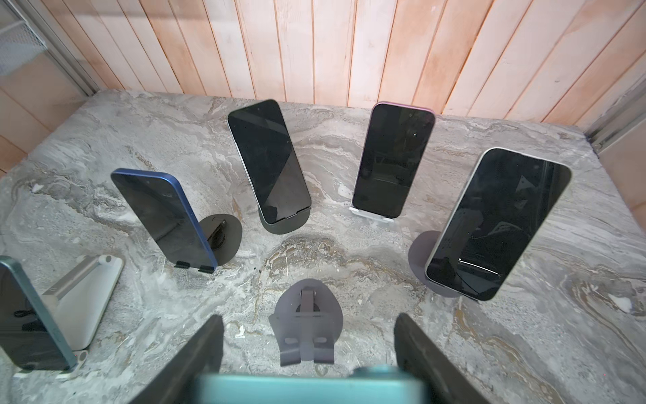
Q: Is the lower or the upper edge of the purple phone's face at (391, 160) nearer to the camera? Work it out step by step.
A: Normal (right, down, forward): x=-0.26, y=0.55, z=-0.79
Result: the upper edge
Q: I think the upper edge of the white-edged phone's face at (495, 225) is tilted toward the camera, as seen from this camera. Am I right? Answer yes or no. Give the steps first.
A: Normal (right, down, forward): x=-0.29, y=0.28, z=-0.91
Result: yes
